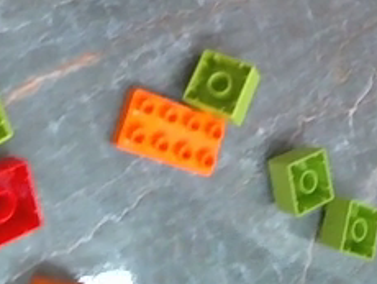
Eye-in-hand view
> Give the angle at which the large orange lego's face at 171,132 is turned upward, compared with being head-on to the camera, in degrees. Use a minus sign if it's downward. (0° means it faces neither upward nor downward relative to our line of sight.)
-8
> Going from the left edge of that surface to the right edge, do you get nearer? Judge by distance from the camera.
no
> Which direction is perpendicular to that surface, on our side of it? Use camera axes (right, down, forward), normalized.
[0.52, 0.13, -0.84]
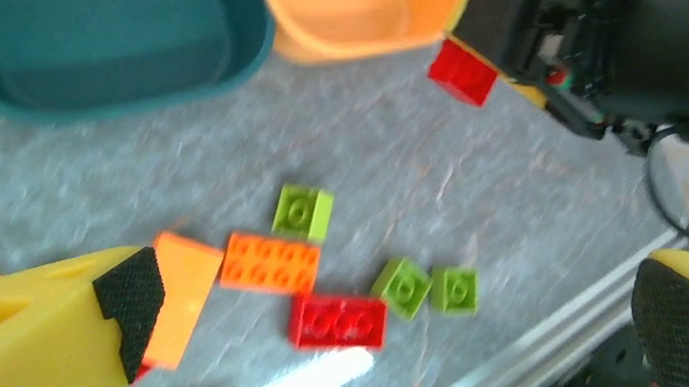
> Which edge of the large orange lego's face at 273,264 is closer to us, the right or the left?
left
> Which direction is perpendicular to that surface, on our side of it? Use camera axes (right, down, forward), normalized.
[0.37, -0.04, -0.93]
